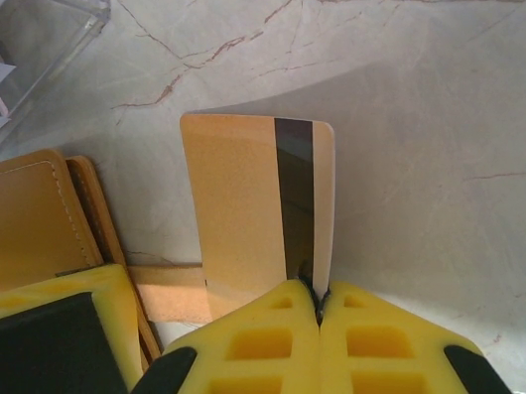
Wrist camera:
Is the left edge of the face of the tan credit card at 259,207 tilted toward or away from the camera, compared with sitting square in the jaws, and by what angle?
Away by 25°
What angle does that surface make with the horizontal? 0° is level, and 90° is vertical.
3°
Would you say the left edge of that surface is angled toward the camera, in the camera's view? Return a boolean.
False
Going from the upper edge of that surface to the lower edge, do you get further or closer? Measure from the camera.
Further
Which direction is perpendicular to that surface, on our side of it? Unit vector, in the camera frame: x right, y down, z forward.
(-0.54, 0.35, -0.77)
